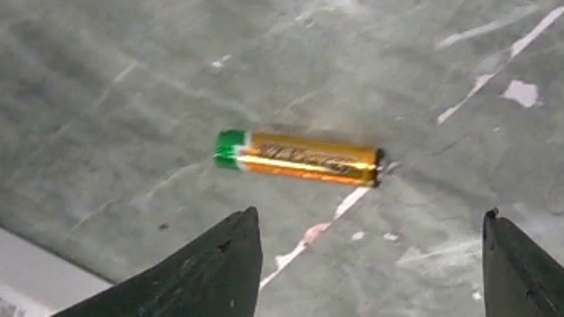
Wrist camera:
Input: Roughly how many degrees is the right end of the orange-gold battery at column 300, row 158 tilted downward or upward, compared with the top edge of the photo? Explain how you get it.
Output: Ends: right column 381, row 168; left column 216, row 147
Result: 7° down
